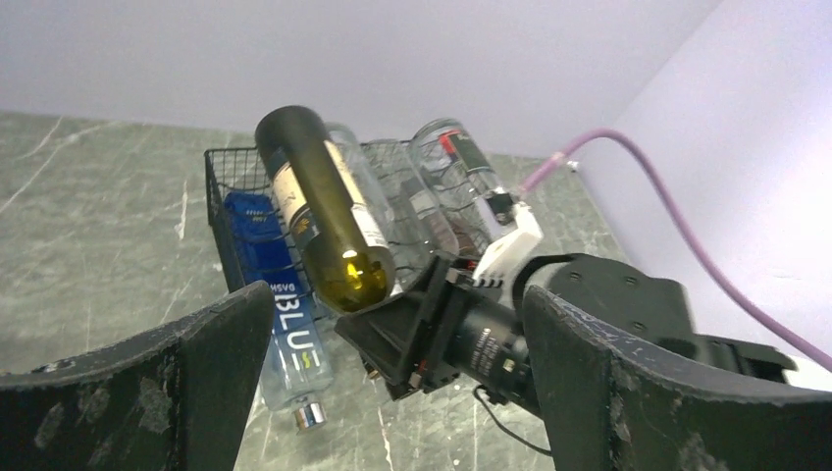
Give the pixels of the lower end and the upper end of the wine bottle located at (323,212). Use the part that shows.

(367,307) and (277,109)

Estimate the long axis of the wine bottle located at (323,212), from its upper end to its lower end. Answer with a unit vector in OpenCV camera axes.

x=0.44, y=0.83, z=-0.34

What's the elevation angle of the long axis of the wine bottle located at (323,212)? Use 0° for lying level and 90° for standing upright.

4 degrees

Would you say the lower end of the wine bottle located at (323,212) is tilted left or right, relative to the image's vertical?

right

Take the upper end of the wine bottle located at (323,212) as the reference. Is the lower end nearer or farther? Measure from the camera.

nearer

